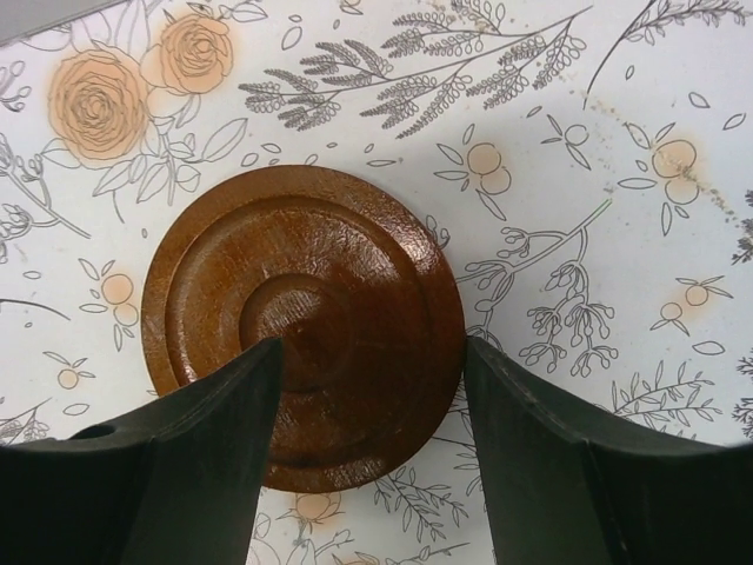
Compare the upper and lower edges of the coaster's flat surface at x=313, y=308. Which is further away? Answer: Lower.
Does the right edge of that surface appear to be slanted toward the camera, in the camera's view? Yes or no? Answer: Yes.
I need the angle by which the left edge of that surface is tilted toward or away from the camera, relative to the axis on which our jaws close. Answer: 7° away.
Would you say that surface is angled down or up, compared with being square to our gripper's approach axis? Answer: Up.
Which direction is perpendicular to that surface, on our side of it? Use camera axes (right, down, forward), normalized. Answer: x=-0.12, y=0.13, z=-0.98
